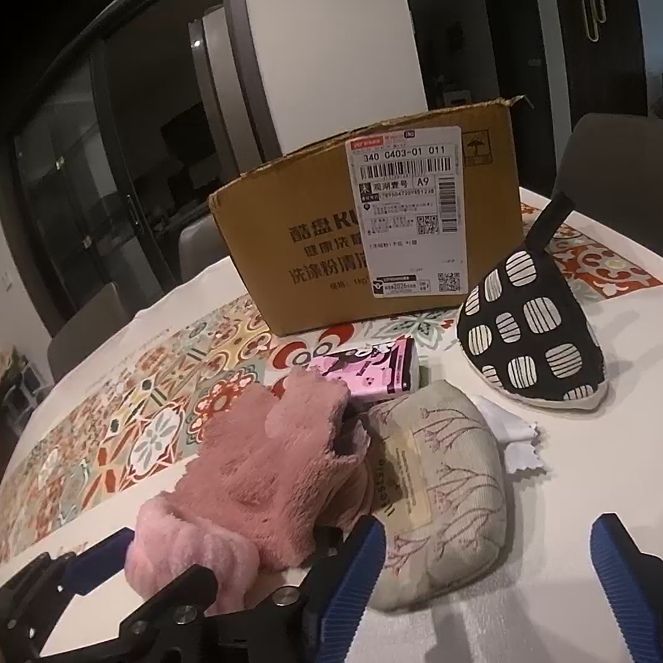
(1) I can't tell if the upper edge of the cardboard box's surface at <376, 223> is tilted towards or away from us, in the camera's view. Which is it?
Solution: towards
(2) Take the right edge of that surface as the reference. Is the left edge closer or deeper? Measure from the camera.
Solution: deeper
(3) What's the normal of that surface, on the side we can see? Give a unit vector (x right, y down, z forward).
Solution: x=-0.30, y=0.61, z=-0.73
